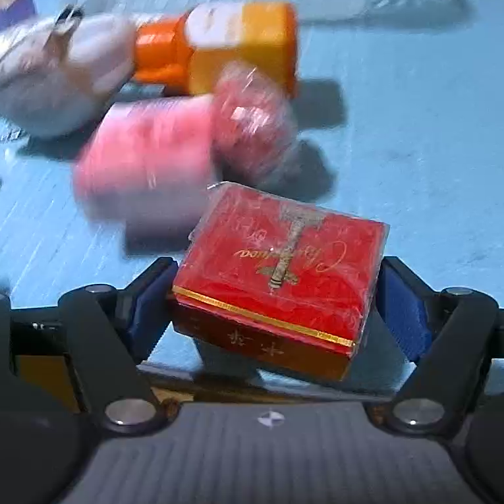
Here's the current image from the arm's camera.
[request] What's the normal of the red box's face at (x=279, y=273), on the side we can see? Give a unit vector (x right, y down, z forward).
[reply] x=0.00, y=-0.59, z=-0.81
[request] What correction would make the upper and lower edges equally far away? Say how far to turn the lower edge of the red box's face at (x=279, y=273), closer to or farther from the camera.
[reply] turn it 34° farther from the camera
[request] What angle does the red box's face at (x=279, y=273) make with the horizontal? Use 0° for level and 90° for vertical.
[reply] 5°
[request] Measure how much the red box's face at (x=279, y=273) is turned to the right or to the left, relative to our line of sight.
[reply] 3° right
